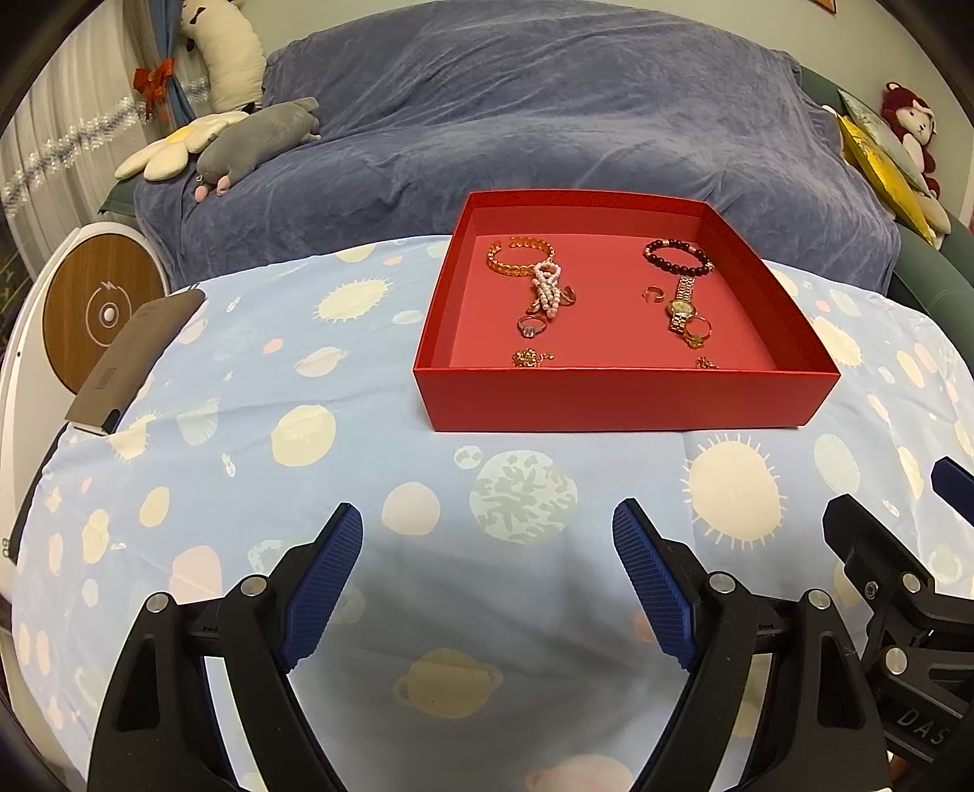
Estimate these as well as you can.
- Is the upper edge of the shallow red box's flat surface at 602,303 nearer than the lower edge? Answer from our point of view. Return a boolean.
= False
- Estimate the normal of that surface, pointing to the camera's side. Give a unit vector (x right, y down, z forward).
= [-0.09, -0.63, -0.77]
